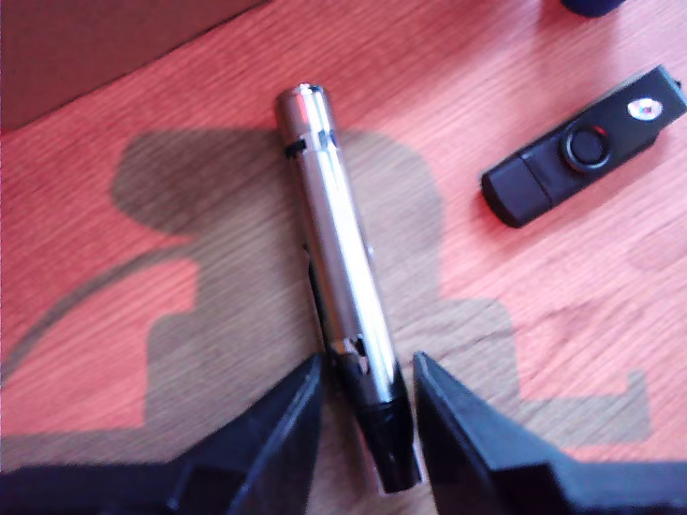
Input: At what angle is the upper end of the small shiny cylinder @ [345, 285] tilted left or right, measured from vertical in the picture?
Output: 14° left
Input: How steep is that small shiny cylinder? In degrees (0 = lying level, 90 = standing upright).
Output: 0°
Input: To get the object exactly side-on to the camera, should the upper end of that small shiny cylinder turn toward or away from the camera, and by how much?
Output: turn it 6° toward the camera
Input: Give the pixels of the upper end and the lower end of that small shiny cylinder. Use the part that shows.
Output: [294, 86] and [398, 490]
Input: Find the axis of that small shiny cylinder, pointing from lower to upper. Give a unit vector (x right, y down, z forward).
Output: (-0.25, -0.96, 0.14)
